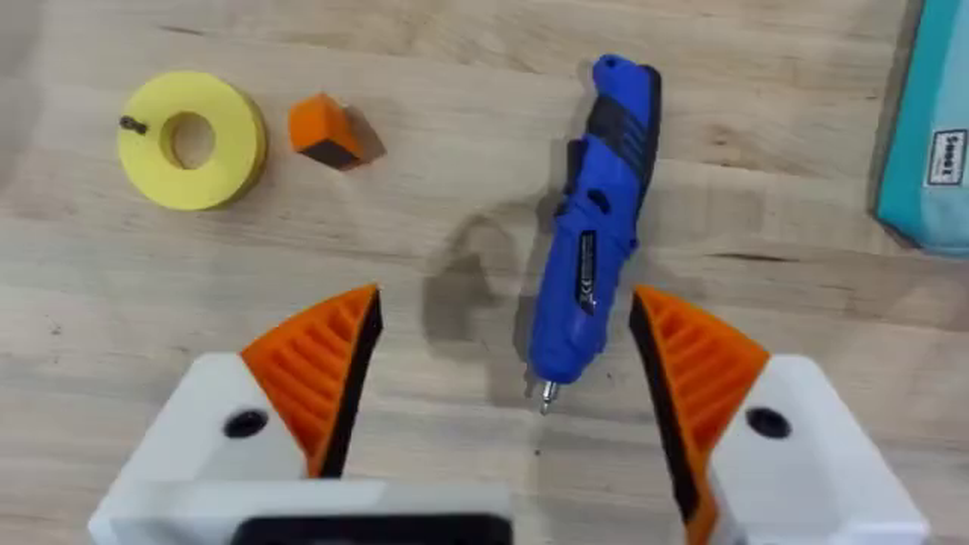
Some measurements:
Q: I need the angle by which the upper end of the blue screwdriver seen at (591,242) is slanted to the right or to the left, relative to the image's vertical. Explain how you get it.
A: Ends: upper (638,59); lower (547,415)
Result: to the right by 14 degrees
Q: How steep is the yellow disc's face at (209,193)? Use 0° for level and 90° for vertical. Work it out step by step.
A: Normal (right, down, forward): [-0.01, 0.08, -1.00]
Up: [0.00, 0.07, -1.00]
Result: 0 degrees
